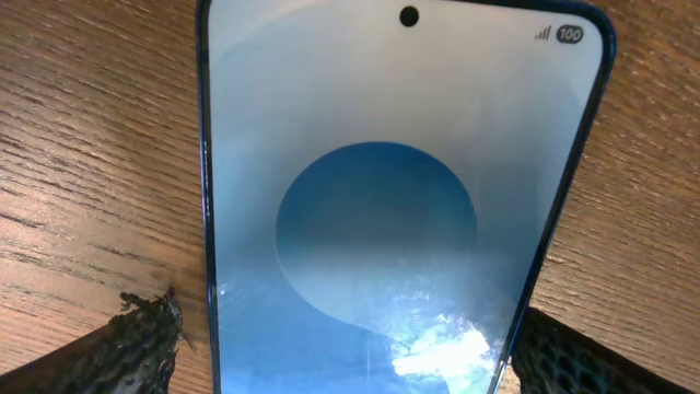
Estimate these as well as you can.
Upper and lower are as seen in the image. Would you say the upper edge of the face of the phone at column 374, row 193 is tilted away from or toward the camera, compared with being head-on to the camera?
Toward the camera
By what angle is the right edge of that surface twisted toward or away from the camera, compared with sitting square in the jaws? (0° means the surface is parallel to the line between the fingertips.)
Toward the camera by 1 degree
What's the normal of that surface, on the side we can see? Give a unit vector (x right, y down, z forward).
[-0.02, 0.34, -0.94]
